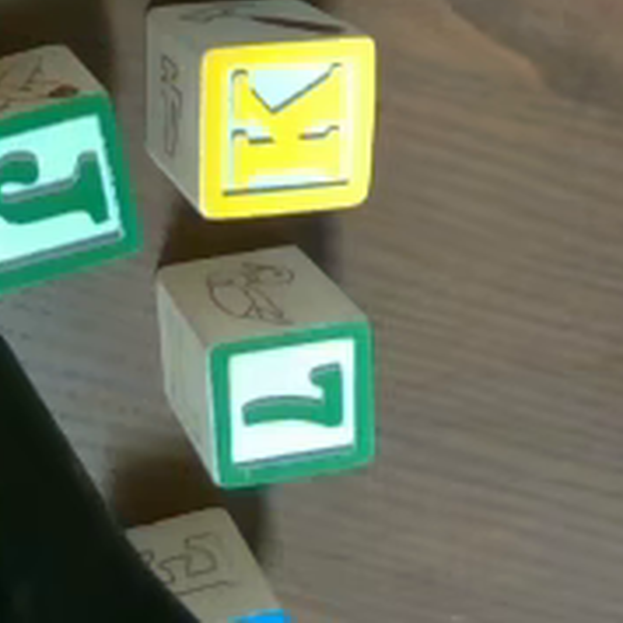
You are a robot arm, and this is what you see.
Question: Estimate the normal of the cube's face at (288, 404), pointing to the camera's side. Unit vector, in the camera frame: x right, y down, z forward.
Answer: [0.39, 0.45, -0.80]

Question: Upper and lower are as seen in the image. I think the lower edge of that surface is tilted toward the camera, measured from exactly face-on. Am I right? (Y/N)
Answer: N

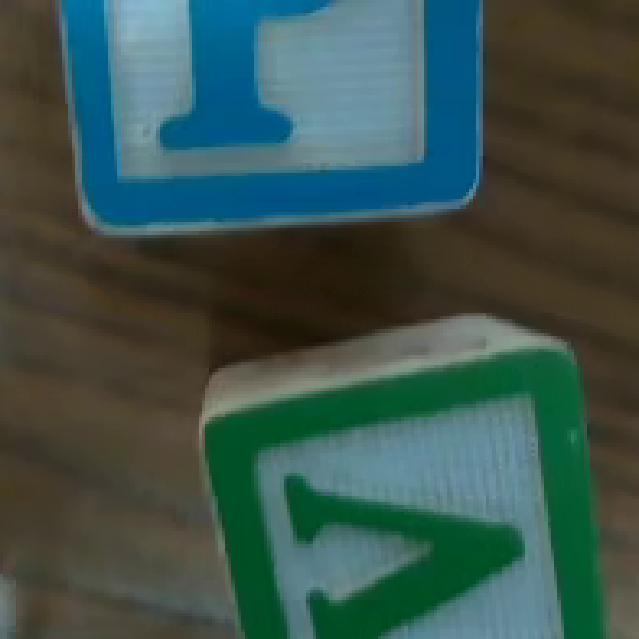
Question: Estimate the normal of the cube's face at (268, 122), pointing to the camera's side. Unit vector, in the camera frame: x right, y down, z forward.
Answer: [0.09, 0.07, -0.99]

